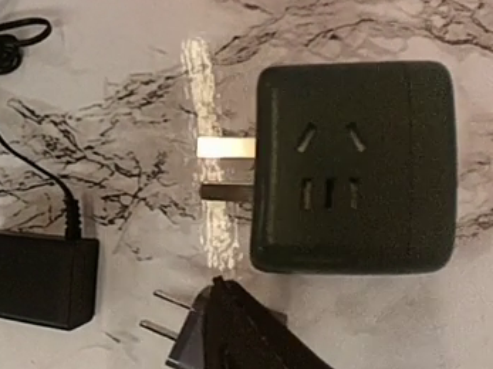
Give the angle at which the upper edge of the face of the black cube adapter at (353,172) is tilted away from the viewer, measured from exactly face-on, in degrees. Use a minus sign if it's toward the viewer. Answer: 4
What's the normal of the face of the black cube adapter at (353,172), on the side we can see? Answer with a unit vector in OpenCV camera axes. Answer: [-0.06, -0.05, -1.00]
